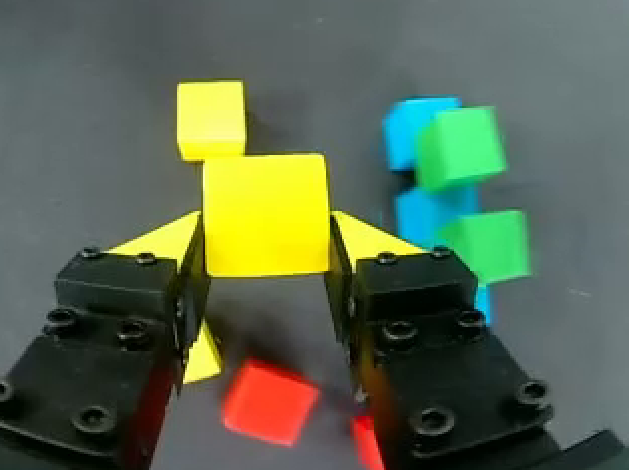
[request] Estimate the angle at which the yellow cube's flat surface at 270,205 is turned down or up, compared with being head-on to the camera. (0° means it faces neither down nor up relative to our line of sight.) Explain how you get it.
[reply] Normal (right, down, forward): [0.13, -0.23, -0.96]
Result: Up by 17°.
